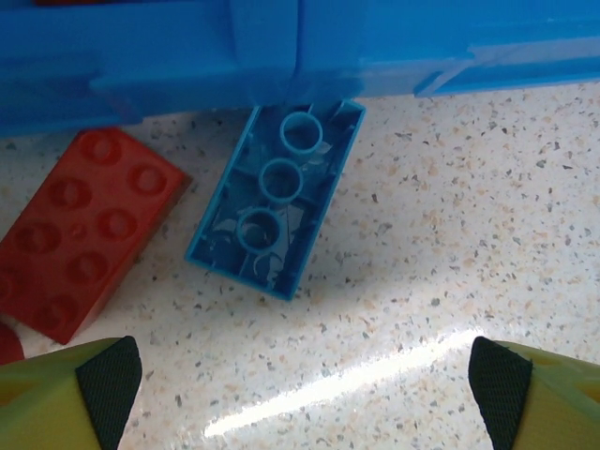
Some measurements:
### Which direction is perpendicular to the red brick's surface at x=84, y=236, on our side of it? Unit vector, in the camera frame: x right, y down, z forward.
x=0.13, y=0.06, z=-0.99

